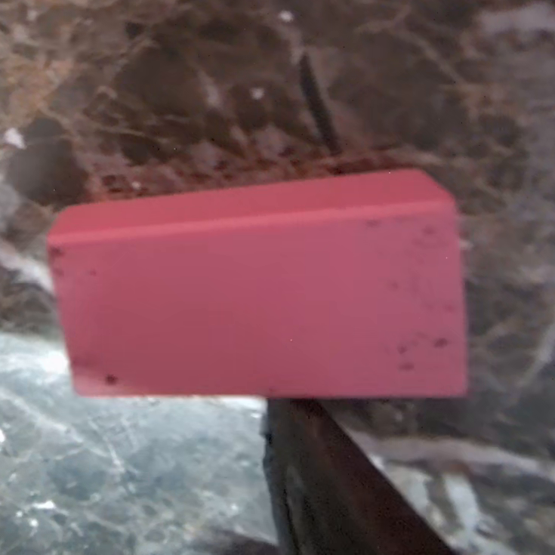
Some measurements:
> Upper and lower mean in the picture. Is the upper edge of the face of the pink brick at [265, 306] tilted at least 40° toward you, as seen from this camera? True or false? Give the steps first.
Normal (right, down, forward): x=0.13, y=0.49, z=-0.86
Result: False.
